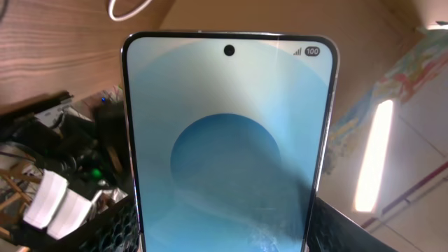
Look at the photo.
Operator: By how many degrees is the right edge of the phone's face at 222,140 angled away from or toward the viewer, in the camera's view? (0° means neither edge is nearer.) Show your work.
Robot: Normal (right, down, forward): x=-0.02, y=0.33, z=-0.95
Result: 1 degree toward the viewer
